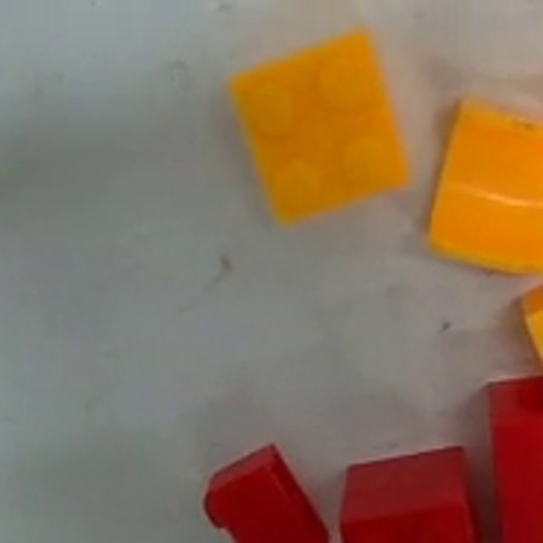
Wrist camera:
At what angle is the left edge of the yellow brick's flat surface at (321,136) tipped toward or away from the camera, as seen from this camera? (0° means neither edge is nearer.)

2° away from the camera

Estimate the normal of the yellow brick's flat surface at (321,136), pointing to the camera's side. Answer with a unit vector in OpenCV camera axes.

[-0.07, 0.07, -0.99]

